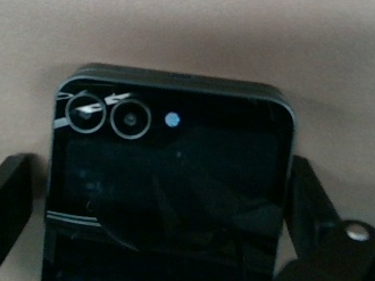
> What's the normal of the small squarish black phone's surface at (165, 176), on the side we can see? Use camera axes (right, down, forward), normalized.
x=-0.03, y=0.37, z=-0.93
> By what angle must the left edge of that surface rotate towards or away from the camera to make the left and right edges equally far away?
turn it 5 degrees towards the camera
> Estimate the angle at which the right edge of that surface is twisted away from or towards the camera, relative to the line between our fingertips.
2 degrees towards the camera
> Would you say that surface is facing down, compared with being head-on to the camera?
yes
